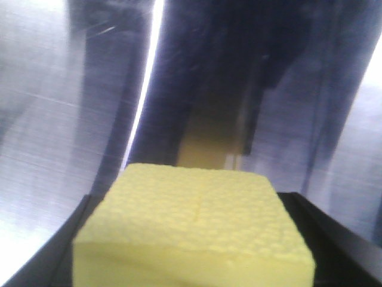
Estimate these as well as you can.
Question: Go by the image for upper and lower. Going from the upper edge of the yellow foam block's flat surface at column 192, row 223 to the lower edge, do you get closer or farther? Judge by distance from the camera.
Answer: closer

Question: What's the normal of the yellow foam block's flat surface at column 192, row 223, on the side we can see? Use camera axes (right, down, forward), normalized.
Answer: [0.07, -0.95, -0.31]

